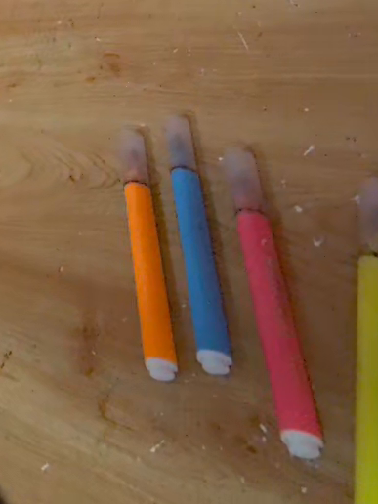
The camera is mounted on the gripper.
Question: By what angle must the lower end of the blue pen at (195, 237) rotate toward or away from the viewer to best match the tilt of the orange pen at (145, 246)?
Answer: turn it 1 degree toward the viewer

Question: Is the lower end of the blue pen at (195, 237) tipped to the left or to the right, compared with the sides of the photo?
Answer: right

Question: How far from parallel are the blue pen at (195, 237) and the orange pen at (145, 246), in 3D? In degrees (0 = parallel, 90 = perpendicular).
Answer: 2 degrees

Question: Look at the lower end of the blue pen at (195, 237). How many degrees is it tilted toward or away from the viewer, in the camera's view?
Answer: 29 degrees toward

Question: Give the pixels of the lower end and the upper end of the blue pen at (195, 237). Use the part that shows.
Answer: (217, 375) and (176, 116)

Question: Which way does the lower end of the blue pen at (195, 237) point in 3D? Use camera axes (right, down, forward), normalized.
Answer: (0.04, 0.89, -0.46)

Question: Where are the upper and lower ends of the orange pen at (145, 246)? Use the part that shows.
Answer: (130, 129) and (163, 380)

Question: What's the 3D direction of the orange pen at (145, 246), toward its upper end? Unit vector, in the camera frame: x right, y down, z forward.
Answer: (-0.07, -0.88, 0.48)

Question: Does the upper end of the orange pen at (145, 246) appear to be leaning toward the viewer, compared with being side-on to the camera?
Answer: no

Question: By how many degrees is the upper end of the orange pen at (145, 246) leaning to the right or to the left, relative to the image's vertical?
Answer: 7 degrees left

